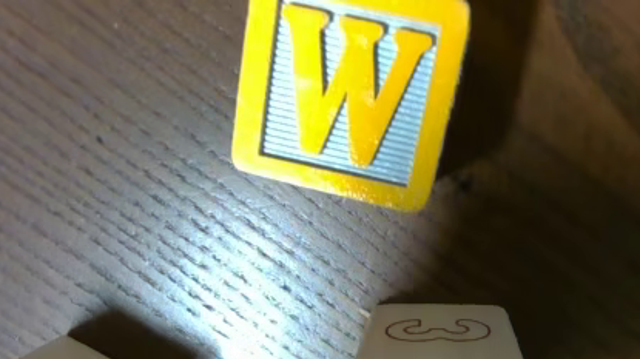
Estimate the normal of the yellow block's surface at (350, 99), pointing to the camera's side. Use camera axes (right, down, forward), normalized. (-0.22, 0.11, -0.97)
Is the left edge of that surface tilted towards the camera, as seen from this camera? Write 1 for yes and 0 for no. 0
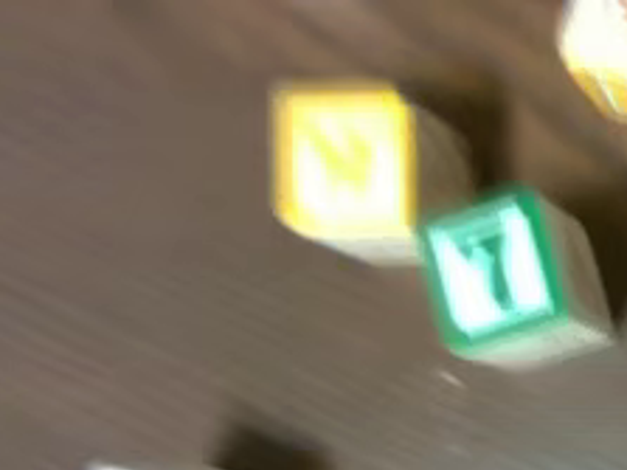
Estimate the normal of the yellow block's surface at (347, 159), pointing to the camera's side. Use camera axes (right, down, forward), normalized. (-0.57, -0.30, -0.76)
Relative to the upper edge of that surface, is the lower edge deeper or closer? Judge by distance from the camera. closer
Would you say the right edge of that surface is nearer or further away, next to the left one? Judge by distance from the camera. nearer
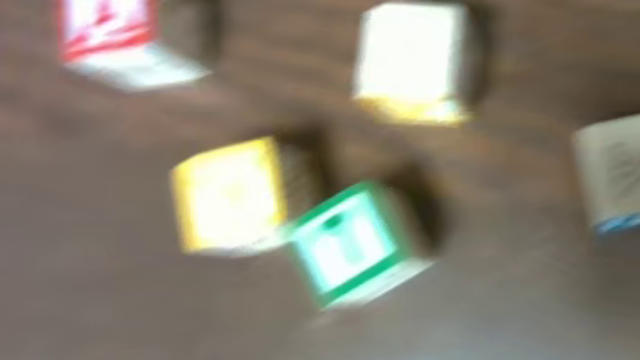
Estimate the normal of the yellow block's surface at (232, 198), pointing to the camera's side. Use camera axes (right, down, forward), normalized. (-0.48, -0.24, -0.84)
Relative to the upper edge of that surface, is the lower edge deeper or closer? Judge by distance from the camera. closer
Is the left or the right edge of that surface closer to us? right
